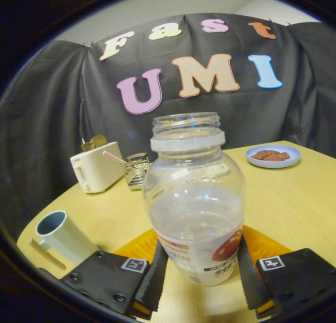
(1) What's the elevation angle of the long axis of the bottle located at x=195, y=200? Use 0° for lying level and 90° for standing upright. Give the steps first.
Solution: Ends: upper x=184, y=113; lower x=210, y=285
Axis, lower to upper (right, down, forward): [-0.11, -0.99, 0.01]
Up: [-0.24, -0.92, -0.29]
Result: 70 deg
